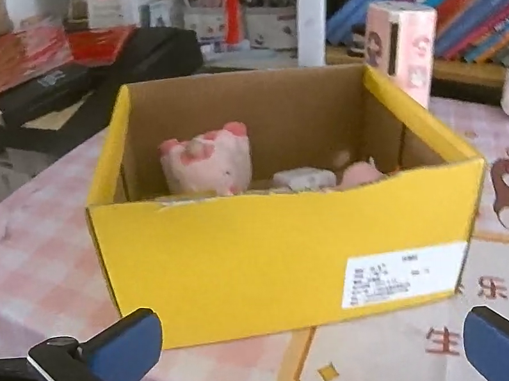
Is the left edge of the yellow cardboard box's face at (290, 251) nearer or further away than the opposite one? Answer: Nearer.
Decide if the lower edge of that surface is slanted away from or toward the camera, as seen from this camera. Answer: Away.
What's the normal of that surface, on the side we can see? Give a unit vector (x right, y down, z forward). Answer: (0.16, 0.50, -0.85)
